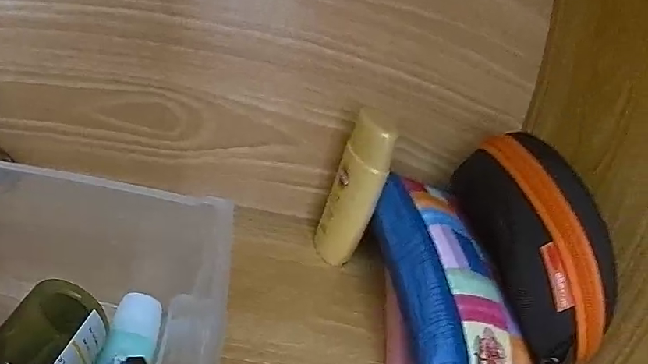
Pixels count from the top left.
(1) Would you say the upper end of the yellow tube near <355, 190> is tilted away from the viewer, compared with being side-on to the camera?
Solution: no
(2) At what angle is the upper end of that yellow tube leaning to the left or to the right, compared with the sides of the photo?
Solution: 19° right
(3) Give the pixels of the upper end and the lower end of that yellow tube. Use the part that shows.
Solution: <379, 115> and <327, 264>
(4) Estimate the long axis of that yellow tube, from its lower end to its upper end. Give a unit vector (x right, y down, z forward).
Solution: [0.30, -0.85, -0.43]
